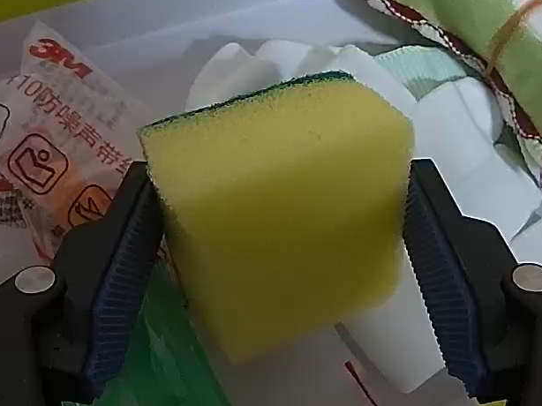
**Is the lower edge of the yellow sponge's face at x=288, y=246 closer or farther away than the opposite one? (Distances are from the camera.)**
Farther away.

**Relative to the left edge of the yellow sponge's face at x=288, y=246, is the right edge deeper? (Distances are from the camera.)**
Yes.

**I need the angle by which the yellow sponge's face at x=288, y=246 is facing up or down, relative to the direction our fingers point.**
Down by 4 degrees.

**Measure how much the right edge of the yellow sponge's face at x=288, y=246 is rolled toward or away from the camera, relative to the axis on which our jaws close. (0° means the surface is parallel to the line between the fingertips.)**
Away from the camera by 17 degrees.

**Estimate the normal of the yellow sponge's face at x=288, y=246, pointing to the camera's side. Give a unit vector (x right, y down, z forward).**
x=0.29, y=0.58, z=-0.76

